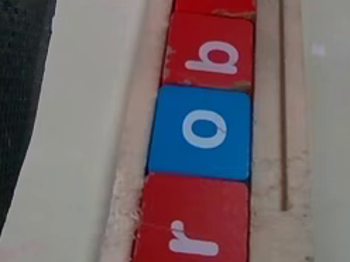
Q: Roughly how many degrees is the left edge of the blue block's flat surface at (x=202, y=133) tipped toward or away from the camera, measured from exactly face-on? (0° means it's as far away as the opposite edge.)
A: toward by 3°
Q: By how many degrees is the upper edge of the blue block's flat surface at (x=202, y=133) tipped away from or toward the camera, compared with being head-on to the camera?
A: away by 29°
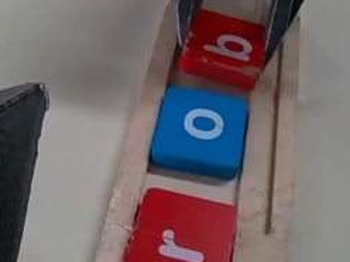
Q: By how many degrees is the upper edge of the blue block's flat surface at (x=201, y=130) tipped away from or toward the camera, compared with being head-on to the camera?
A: away by 34°
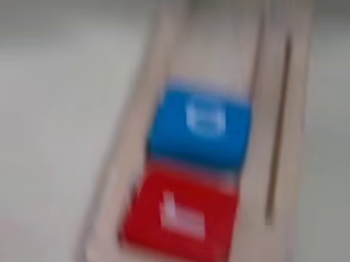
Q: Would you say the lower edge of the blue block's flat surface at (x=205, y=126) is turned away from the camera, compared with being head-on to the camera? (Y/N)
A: N
